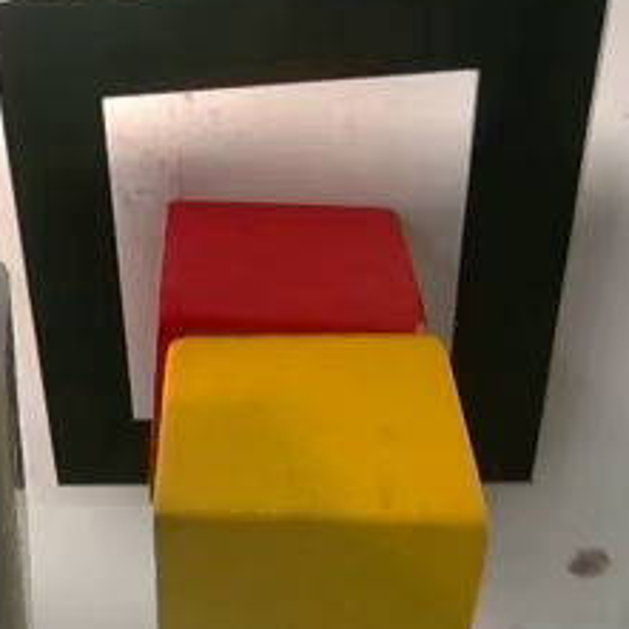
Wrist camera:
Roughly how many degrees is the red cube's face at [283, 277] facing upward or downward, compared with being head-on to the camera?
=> Upward by 59°.
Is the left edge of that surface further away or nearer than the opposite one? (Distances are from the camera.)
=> Nearer.
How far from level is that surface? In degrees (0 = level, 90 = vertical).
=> 90°.
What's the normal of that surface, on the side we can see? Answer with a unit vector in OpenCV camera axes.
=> x=0.12, y=-0.84, z=-0.53
